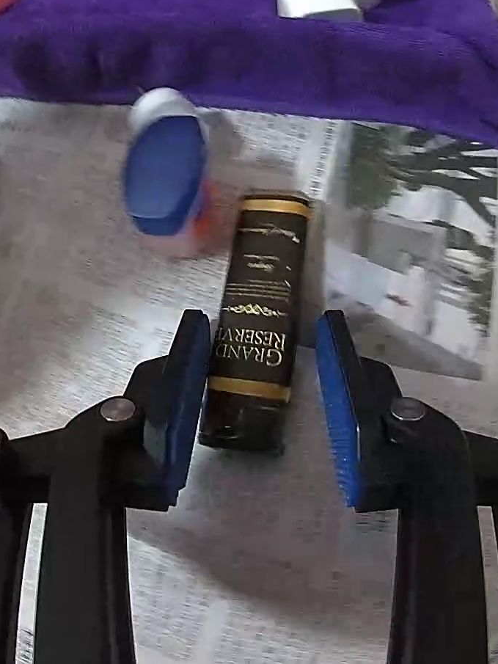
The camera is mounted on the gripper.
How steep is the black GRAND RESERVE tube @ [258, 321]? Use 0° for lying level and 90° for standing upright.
3 deg
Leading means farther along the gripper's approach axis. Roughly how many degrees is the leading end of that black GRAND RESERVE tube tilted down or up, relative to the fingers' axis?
42 deg up
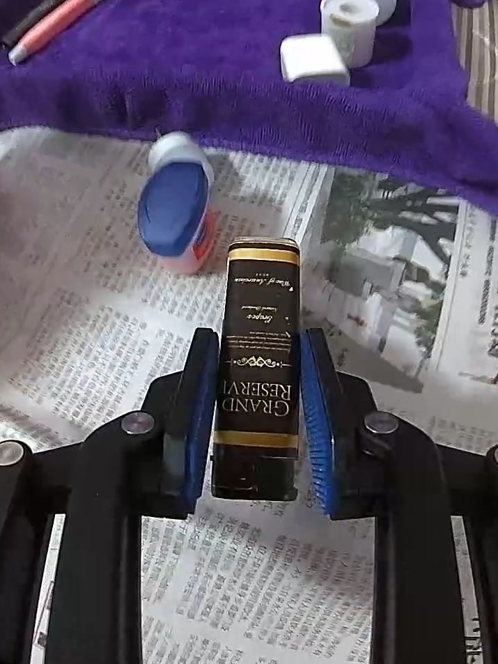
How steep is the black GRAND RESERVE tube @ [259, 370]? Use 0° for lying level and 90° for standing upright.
7 deg
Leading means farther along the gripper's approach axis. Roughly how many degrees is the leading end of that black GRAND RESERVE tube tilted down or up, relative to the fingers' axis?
38 deg up
